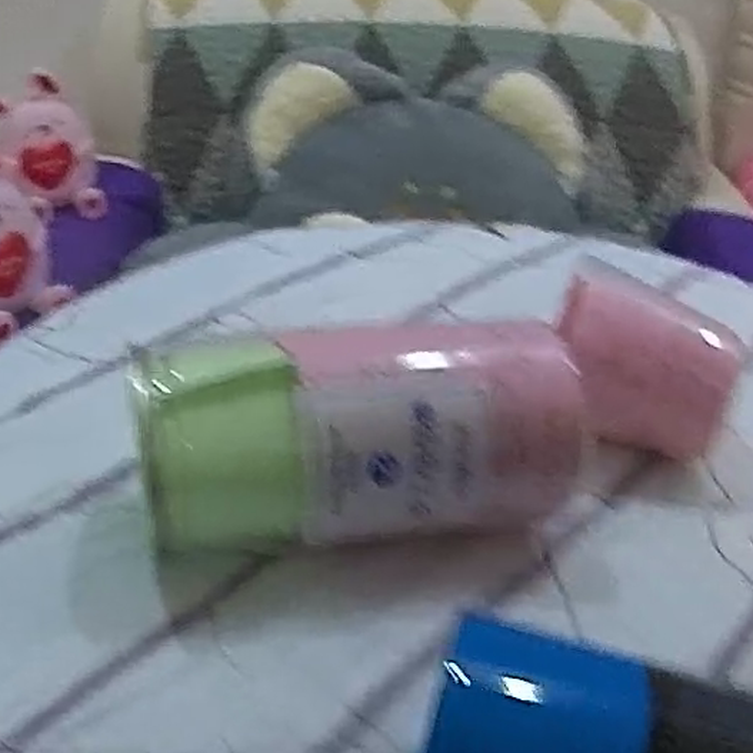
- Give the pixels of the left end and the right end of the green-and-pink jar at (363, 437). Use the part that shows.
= (138, 461) and (587, 421)
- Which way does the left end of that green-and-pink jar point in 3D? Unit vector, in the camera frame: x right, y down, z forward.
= (-0.97, 0.08, -0.25)
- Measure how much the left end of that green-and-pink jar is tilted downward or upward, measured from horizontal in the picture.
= 5° down.
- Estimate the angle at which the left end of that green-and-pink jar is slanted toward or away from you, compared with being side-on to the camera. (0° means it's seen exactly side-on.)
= 14° toward.
